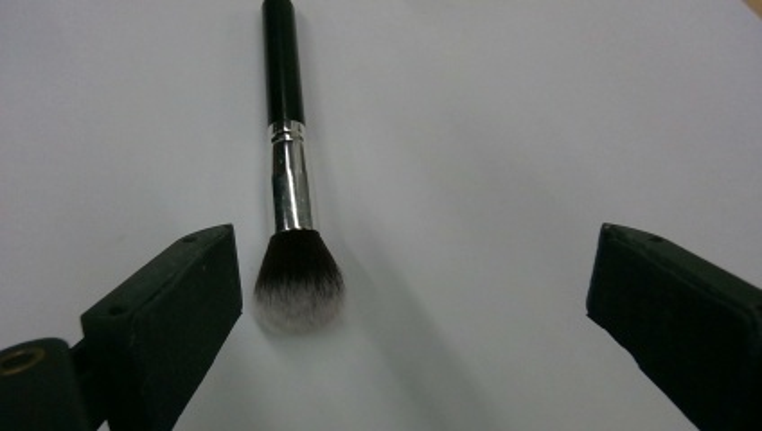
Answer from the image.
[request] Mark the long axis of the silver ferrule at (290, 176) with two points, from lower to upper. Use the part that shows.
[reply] (294, 230) and (285, 121)
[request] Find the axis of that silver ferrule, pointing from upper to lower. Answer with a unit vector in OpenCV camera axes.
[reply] [0.15, 0.93, -0.33]
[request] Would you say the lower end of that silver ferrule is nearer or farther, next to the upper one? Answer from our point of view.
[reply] Nearer.
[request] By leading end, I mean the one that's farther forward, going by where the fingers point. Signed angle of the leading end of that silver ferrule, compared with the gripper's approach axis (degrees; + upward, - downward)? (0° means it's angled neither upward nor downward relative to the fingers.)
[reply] 52
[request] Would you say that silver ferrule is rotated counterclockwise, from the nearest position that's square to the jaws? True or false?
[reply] True.
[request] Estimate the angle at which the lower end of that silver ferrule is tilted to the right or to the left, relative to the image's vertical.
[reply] 5 deg to the right.
